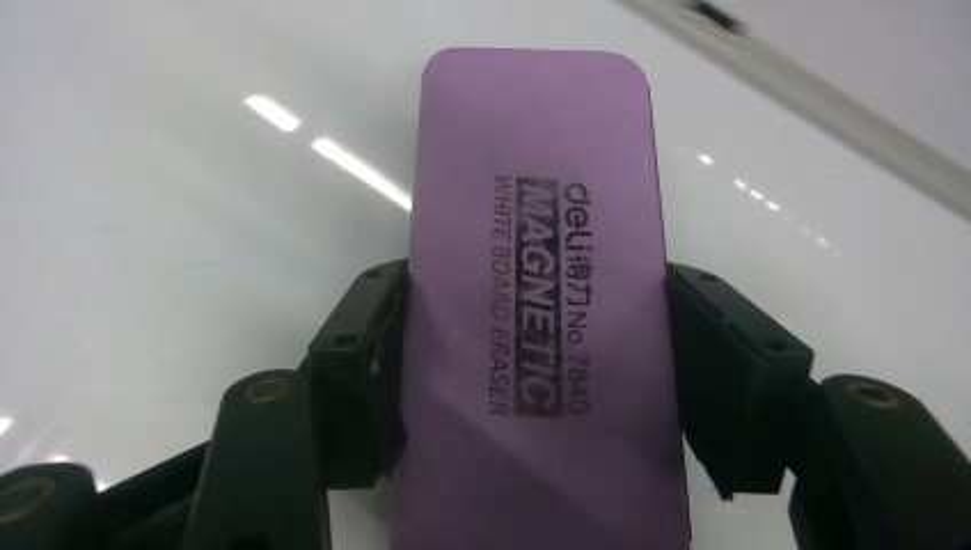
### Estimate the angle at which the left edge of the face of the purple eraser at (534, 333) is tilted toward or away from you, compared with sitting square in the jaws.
1° away

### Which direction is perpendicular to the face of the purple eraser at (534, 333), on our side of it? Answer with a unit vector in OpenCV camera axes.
(-0.01, -0.24, -0.97)

